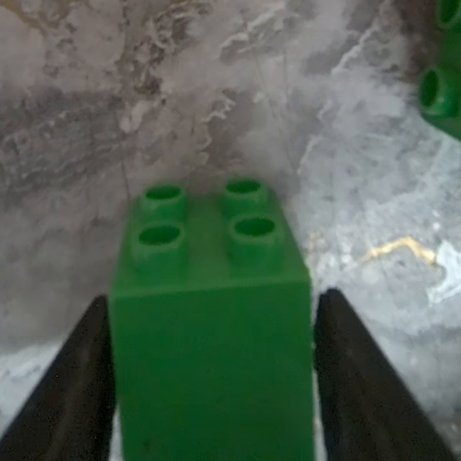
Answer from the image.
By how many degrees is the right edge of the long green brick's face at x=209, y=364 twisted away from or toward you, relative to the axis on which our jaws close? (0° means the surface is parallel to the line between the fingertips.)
1 deg toward me.
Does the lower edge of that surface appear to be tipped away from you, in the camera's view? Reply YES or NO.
YES
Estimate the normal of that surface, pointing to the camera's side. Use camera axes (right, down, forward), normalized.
[0.02, 0.44, -0.90]
